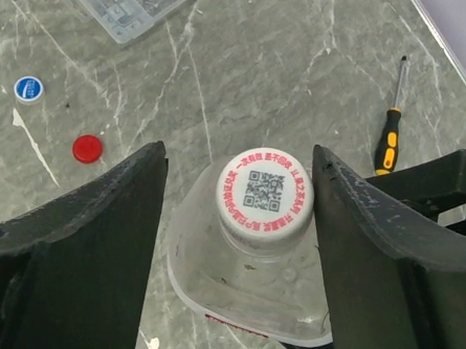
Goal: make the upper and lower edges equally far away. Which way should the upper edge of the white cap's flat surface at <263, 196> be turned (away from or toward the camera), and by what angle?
turn it toward the camera by 14 degrees
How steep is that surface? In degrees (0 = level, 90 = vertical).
22 degrees
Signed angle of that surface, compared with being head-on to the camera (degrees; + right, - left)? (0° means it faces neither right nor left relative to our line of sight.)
0
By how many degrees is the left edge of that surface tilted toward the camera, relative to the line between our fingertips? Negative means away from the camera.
-1
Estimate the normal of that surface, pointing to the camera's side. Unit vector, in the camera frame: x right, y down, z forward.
[-0.06, -0.28, -0.96]
